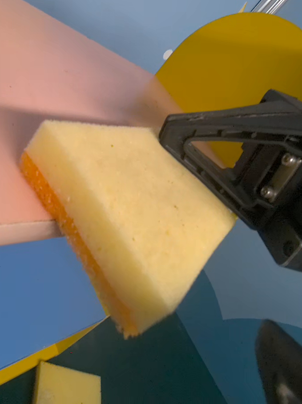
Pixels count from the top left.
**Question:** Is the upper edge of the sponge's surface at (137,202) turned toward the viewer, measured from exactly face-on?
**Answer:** No.

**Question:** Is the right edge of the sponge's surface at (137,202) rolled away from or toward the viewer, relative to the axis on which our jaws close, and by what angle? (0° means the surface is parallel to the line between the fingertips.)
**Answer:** 36° away.

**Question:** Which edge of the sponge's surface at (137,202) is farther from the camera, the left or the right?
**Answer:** Right.

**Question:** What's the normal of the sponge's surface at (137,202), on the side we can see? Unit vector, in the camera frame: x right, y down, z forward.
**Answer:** x=0.67, y=-0.57, z=-0.48

